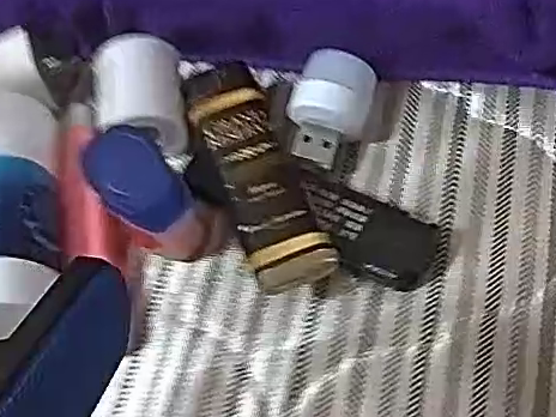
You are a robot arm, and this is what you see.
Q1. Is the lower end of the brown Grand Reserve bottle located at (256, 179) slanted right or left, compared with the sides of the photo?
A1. right

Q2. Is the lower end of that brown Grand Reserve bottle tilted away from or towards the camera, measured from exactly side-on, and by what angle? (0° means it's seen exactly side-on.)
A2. 38° towards

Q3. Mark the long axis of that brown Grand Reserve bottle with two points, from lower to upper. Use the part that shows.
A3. (306, 288) and (211, 69)

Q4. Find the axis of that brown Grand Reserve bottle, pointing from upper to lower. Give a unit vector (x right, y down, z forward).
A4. x=0.34, y=0.75, z=-0.56

